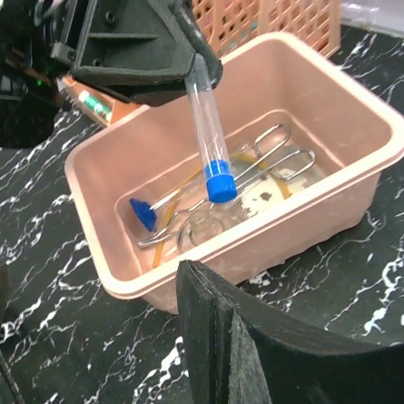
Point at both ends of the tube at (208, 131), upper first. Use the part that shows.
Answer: (191, 56) and (224, 202)
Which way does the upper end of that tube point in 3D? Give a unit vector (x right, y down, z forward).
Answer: (-0.17, -0.87, 0.45)
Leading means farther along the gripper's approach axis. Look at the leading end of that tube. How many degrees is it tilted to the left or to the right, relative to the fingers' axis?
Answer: left by 3°
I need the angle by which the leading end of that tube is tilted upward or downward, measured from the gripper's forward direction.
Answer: up by 14°
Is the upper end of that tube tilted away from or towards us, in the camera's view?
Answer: away
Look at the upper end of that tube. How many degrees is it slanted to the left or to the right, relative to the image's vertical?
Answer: left by 13°
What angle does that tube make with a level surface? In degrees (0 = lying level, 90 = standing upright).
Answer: 8°
